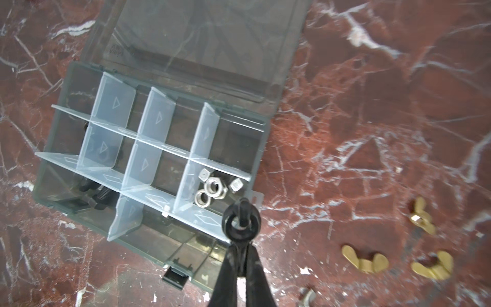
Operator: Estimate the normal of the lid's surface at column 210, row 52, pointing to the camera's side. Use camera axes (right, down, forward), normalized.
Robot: x=-0.15, y=-0.05, z=-0.99
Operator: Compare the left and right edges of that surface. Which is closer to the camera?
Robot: right
